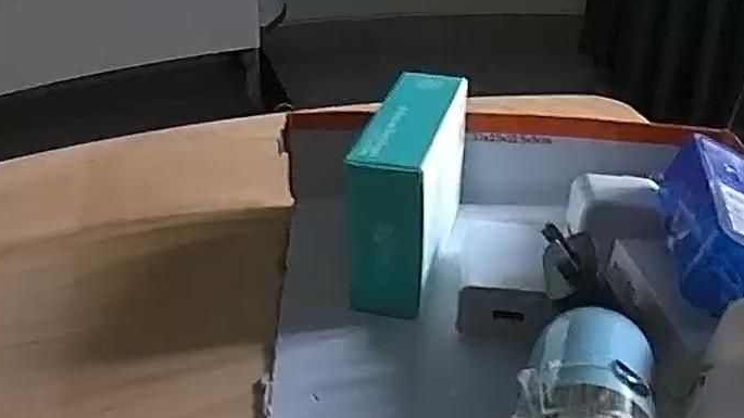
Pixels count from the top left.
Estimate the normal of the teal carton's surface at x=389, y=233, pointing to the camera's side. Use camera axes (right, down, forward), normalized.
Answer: x=-0.20, y=0.49, z=-0.85
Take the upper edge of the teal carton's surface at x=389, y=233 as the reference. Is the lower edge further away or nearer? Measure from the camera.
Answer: further away
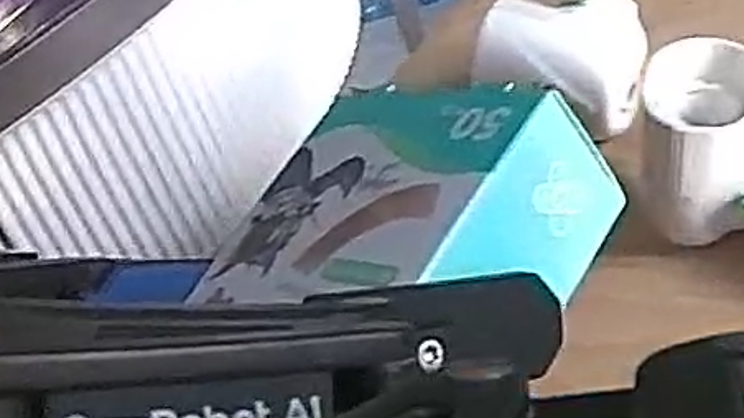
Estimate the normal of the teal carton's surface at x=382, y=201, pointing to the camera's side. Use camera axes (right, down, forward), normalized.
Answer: x=-0.57, y=-0.66, z=-0.49
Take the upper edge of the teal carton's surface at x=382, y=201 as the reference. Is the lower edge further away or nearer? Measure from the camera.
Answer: nearer
